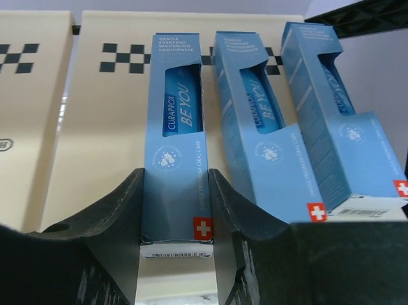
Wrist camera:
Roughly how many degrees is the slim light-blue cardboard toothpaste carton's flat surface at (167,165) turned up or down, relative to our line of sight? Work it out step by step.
Normal (right, down, forward): (0.10, -0.53, -0.84)
Result: up by 30 degrees

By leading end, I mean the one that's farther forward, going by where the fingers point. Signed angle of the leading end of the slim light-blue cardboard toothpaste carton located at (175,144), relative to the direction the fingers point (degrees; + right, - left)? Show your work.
Ends: upper (173,33); lower (178,256)
Axis, lower to upper (right, down, forward): (-0.08, -0.84, 0.54)
Fingers: (-0.04, -0.79, 0.61)
Result: -2

